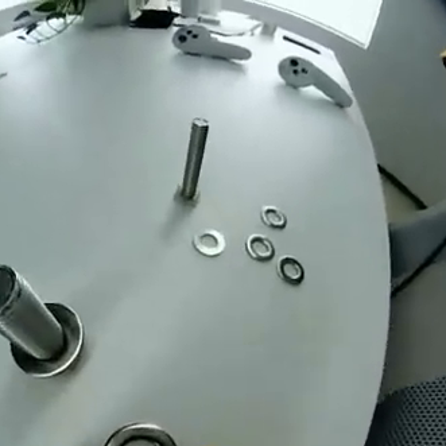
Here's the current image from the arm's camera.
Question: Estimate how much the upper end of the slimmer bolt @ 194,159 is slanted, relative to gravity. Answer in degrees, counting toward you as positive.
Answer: 1

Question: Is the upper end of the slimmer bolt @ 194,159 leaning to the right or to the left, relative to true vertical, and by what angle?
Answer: 0°.

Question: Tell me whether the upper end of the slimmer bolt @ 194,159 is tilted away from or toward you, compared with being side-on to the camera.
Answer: Toward.

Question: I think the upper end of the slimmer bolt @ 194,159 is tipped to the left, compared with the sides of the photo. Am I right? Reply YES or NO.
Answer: NO

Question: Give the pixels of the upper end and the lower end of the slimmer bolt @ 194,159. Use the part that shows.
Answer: 201,118 and 186,200

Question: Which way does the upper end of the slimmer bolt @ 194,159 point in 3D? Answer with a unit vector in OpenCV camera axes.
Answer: (0.25, -0.64, -0.73)

